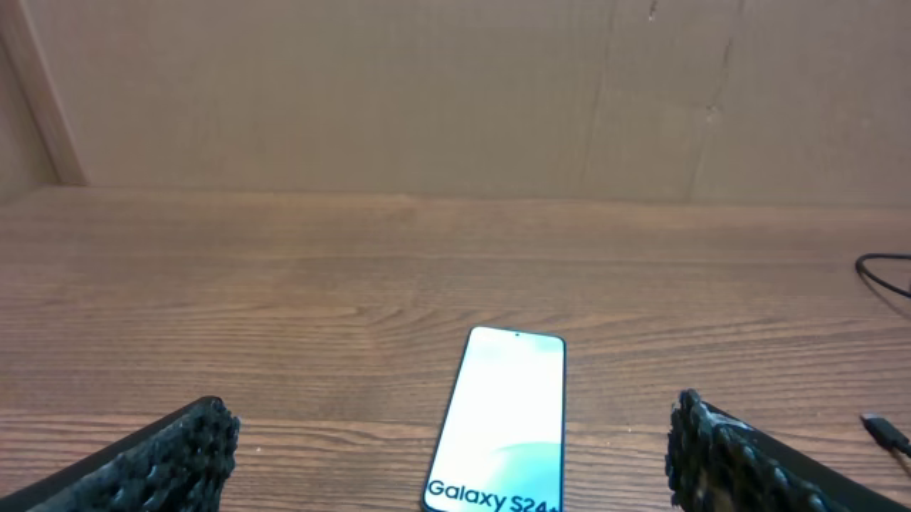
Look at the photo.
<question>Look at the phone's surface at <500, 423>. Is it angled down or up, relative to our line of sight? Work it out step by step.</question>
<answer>Normal (right, down, forward): (0.01, -0.86, -0.51)
Result: Up.</answer>
